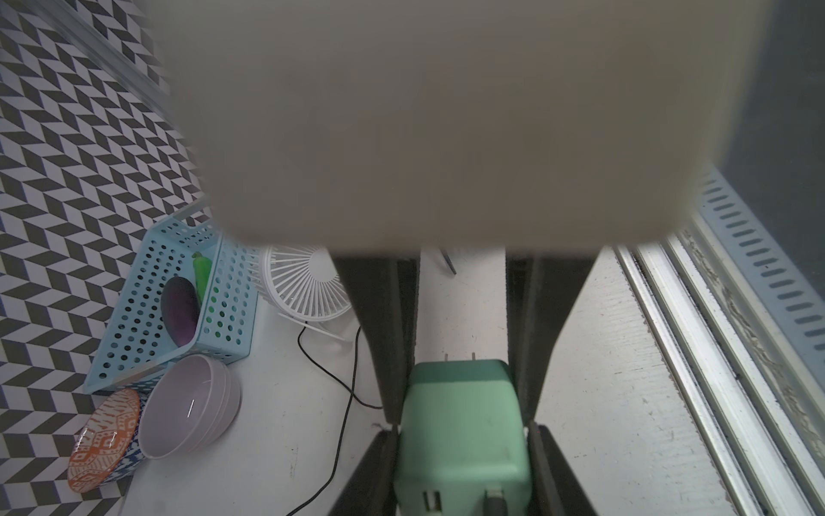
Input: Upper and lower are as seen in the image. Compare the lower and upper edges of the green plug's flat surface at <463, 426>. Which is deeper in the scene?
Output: upper
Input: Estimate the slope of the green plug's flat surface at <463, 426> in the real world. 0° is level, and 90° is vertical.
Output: 30 degrees
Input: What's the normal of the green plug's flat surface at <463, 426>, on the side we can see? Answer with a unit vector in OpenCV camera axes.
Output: [-0.13, -0.84, -0.53]
